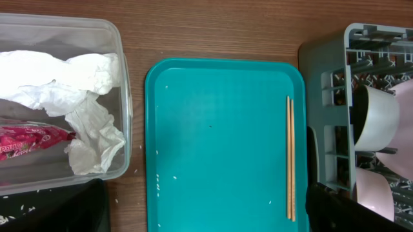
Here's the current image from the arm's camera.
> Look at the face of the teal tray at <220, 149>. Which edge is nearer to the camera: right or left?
the left edge
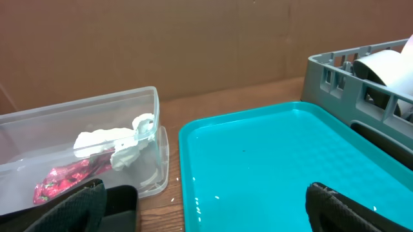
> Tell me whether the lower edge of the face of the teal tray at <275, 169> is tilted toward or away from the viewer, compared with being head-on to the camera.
toward the viewer
